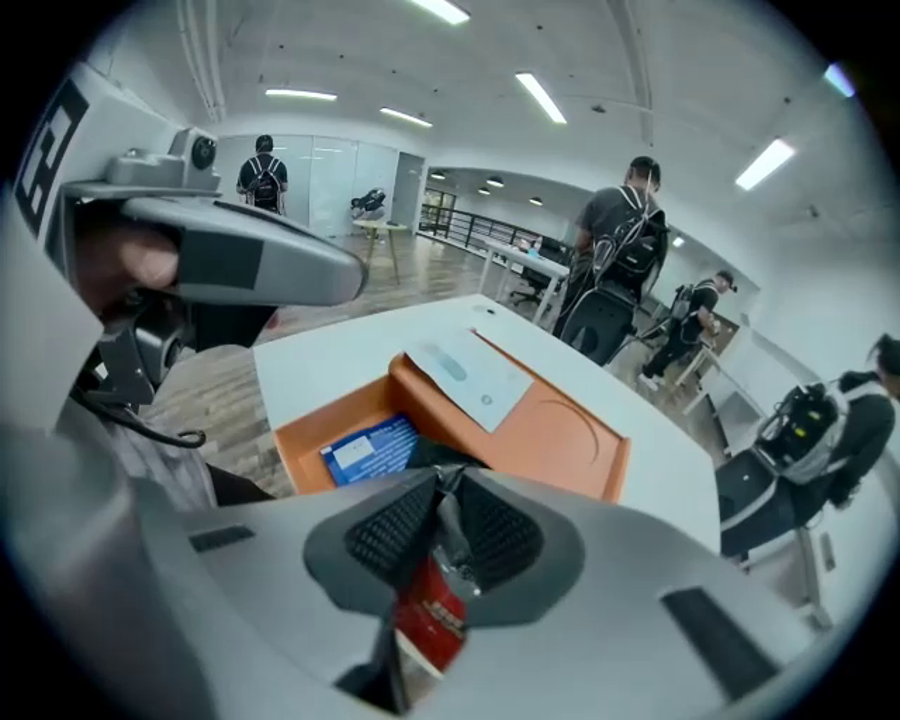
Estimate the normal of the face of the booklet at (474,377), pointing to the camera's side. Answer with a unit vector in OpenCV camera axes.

[0.27, -0.65, -0.71]

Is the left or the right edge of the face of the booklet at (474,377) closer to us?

the left edge

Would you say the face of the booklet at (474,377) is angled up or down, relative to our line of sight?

up

